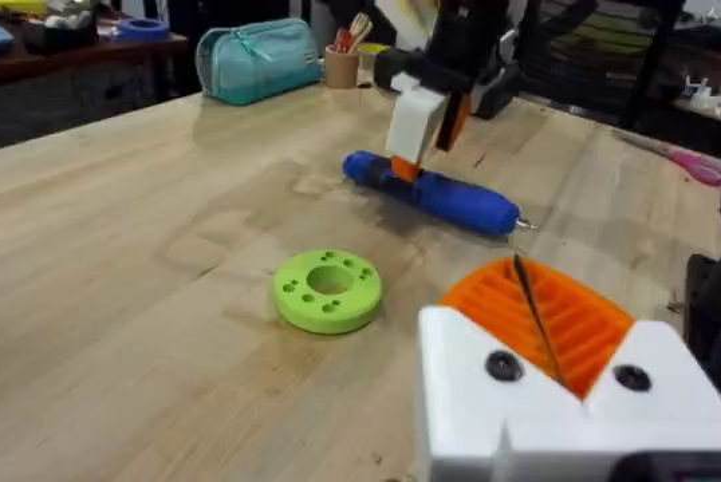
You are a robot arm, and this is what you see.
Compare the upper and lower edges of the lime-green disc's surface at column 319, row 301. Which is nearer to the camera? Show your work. Normal (right, down, forward): (0.10, -0.81, -0.58)
Result: The lower edge.
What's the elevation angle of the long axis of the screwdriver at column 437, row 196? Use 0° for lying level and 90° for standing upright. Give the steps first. Ends: right column 533, row 229; left column 342, row 163
Axis, left to right (right, down, forward): (0.85, 0.34, -0.41)
Up: (0.10, -0.81, -0.58)
Result: 2°.
